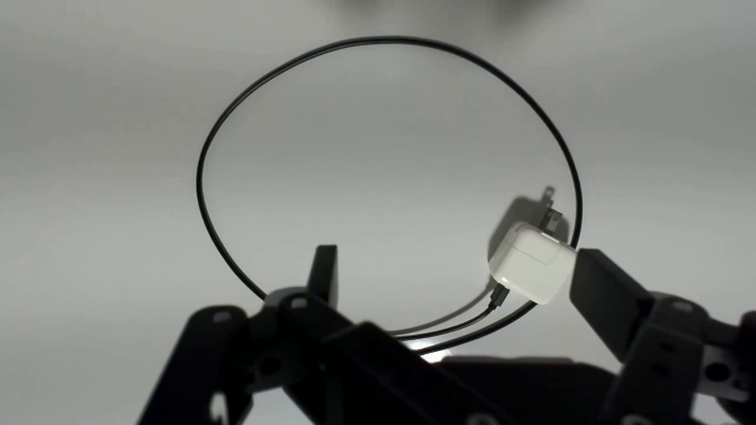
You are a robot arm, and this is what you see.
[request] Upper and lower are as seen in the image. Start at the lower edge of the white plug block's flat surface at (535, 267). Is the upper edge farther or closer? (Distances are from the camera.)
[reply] closer
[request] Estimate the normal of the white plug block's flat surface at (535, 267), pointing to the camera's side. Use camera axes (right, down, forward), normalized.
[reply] [-0.10, 0.16, -0.98]
